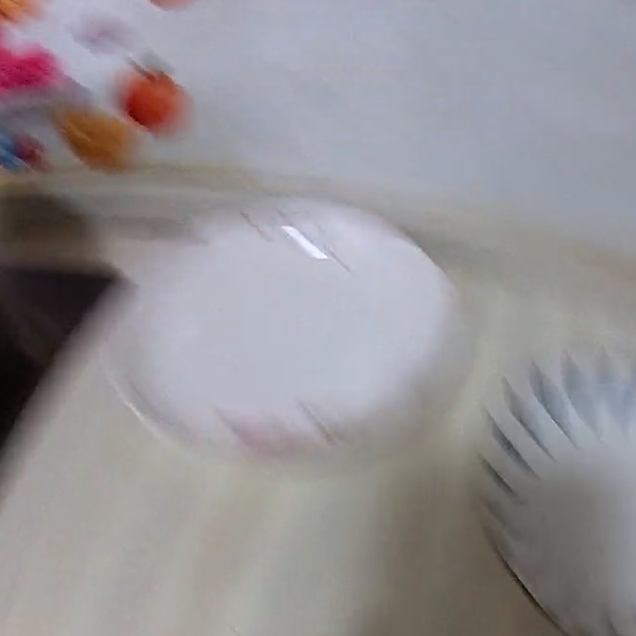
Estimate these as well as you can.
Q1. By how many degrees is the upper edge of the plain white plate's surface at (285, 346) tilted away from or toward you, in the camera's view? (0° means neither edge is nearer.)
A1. away by 41°

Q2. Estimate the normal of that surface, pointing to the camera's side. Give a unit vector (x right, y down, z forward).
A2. (-0.05, -0.69, -0.72)

